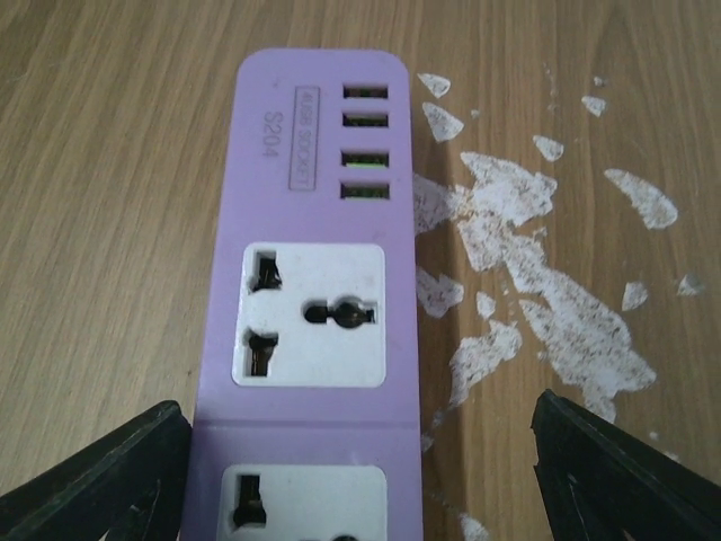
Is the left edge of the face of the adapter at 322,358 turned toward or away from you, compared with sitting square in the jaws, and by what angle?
Toward me by 3°
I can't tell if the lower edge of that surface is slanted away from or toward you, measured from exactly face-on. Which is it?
Toward me
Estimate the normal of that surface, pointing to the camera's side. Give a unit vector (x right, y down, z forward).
[0.04, -0.35, -0.94]
